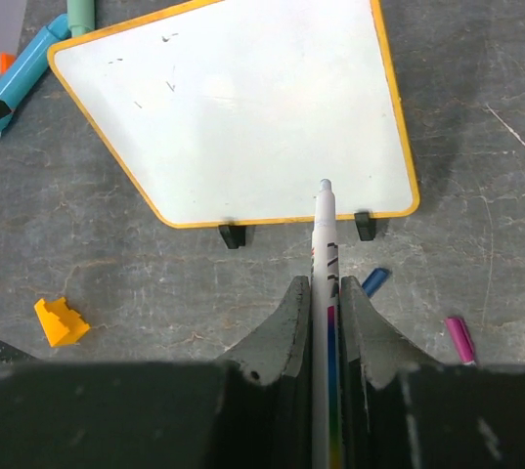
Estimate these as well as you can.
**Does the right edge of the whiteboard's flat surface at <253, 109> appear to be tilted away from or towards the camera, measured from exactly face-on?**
towards the camera

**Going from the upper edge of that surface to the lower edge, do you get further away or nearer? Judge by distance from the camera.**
further away

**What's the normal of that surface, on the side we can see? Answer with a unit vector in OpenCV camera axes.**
x=-0.36, y=0.69, z=-0.63

